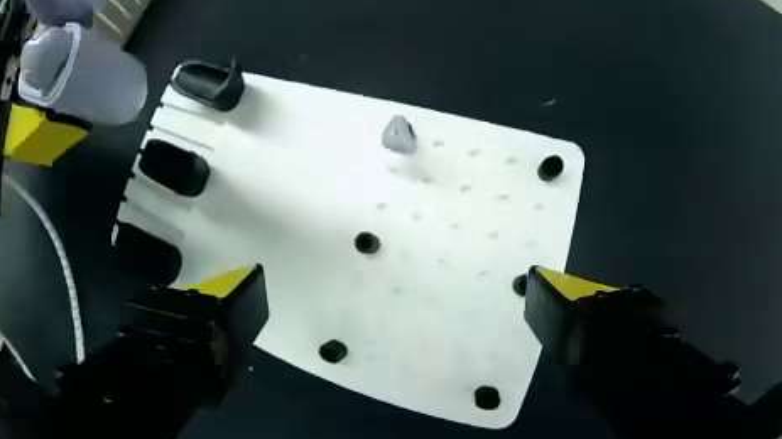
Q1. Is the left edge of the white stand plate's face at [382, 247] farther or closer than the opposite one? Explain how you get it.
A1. Normal (right, down, forward): x=-0.18, y=-0.14, z=-0.97
Result: farther

